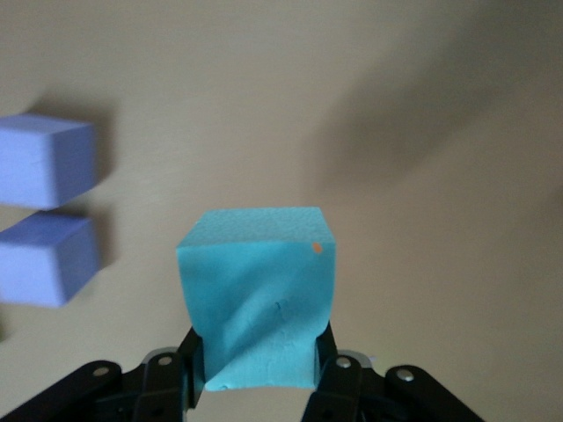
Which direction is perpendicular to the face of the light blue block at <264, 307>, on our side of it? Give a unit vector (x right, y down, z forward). x=0.03, y=0.28, z=-0.96
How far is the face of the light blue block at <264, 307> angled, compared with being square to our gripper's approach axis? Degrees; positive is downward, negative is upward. 12
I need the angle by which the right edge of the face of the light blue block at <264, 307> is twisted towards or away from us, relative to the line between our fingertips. Away by 2 degrees
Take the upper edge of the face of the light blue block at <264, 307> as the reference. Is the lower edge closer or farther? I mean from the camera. Farther
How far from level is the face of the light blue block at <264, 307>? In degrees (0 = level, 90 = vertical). 7 degrees
